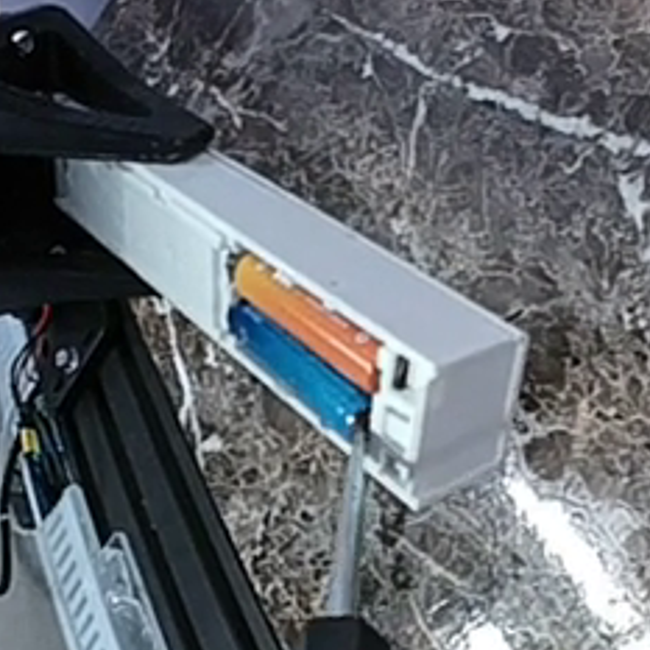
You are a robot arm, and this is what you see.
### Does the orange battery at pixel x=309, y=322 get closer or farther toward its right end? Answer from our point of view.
closer

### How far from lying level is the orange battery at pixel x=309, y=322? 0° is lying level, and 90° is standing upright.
7°

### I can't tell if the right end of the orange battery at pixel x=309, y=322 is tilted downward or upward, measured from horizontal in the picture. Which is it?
down

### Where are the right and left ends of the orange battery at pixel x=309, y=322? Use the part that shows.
x=384, y=377 and x=233, y=267

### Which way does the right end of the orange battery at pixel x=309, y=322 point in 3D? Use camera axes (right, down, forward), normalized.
x=0.61, y=0.43, z=-0.67

